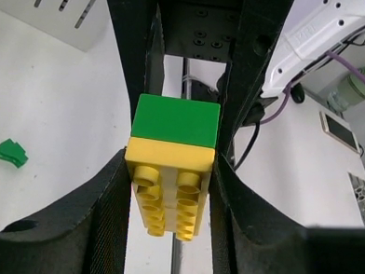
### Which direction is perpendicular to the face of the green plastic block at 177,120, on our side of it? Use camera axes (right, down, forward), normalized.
x=0.01, y=-0.44, z=-0.90

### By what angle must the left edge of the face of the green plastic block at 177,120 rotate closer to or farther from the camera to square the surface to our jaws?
Turn it farther from the camera by 1 degree.

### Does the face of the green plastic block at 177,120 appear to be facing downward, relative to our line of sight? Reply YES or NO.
NO

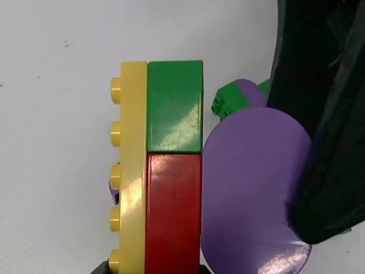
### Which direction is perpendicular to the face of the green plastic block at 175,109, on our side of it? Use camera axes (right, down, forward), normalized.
x=-0.07, y=-0.20, z=-0.98

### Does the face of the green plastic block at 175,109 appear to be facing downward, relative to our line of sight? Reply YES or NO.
NO

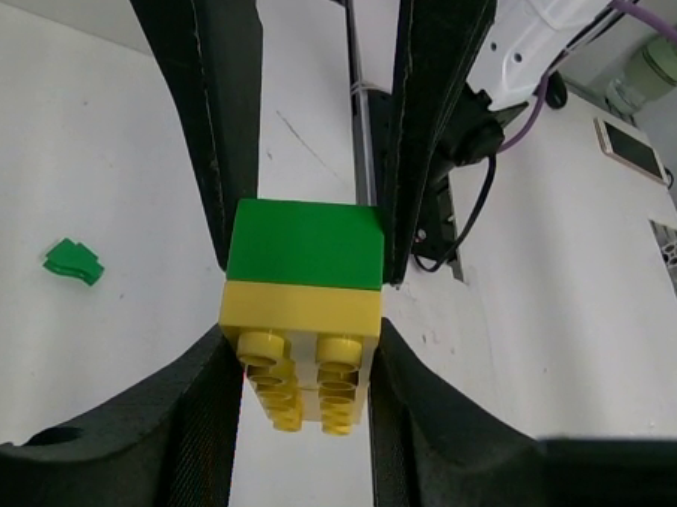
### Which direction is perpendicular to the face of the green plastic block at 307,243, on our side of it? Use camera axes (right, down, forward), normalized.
x=0.02, y=-0.37, z=-0.93

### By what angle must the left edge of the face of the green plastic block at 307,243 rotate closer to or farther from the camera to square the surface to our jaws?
0 degrees.

